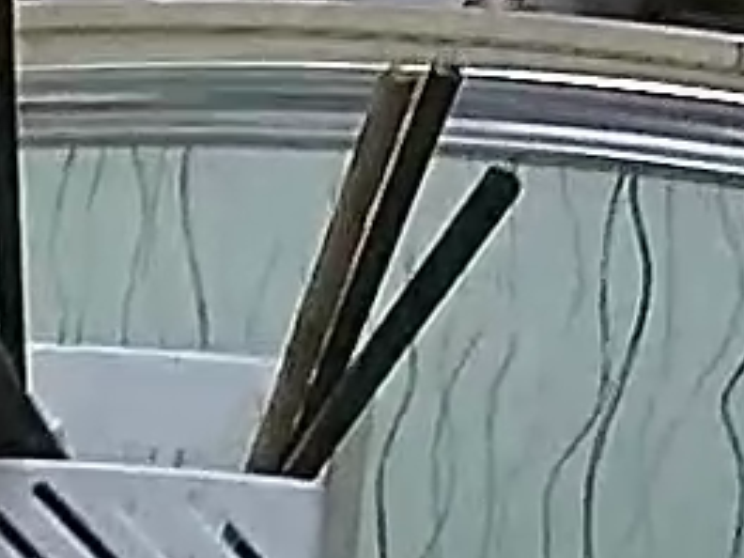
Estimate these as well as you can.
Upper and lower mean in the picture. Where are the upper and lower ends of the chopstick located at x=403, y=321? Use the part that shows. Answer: x=514, y=168 and x=293, y=476
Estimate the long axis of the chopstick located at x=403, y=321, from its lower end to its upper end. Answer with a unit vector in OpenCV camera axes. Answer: [0.50, -0.76, -0.41]
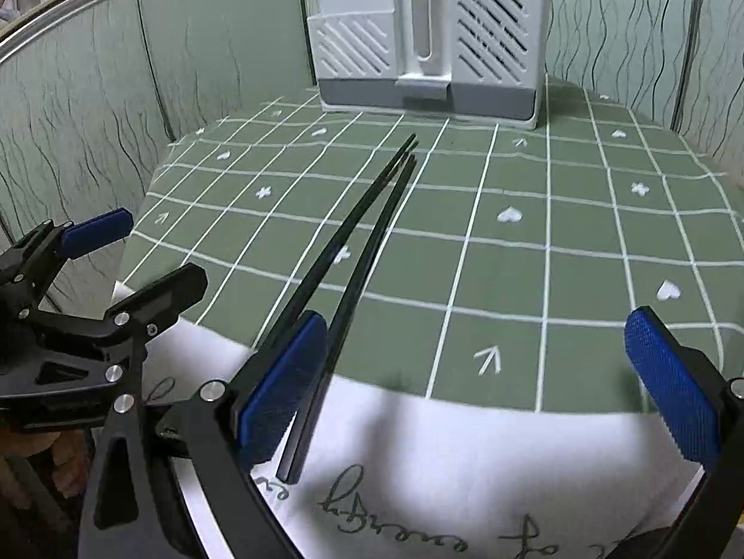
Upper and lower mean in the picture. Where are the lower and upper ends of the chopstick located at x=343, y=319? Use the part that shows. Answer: x=288, y=484 and x=413, y=155
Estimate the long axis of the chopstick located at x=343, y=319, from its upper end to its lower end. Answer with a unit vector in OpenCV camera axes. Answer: [-0.30, 0.77, -0.57]
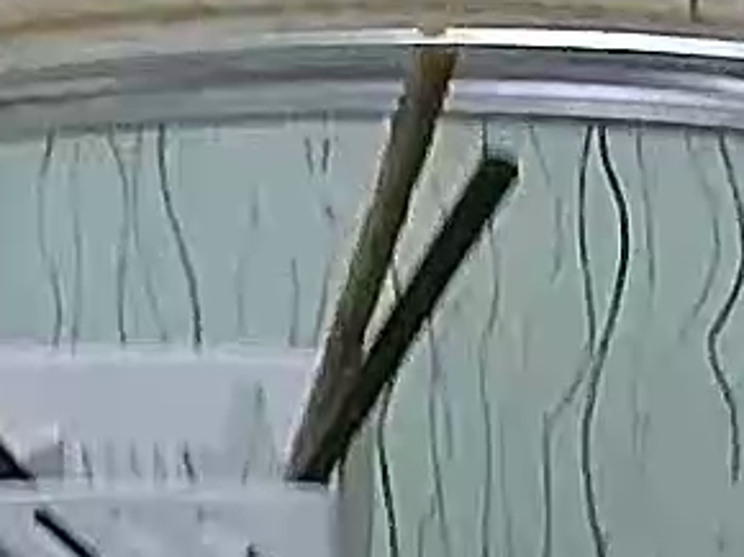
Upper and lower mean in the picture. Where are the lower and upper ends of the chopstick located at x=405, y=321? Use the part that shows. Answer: x=305, y=488 and x=505, y=157
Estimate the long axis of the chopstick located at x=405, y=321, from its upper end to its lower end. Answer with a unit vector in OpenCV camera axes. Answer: [-0.43, 0.77, 0.47]
